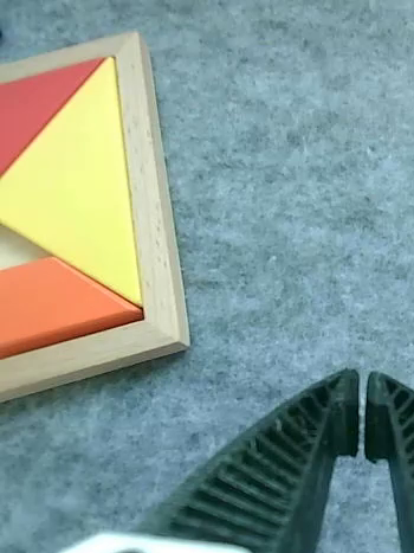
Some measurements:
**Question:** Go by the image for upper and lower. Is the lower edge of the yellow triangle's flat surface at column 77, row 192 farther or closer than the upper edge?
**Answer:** closer

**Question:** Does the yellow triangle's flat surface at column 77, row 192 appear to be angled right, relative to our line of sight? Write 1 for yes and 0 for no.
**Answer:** 0

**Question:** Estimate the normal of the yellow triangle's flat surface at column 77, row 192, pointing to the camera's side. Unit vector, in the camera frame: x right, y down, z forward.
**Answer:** x=-0.34, y=-0.36, z=-0.87

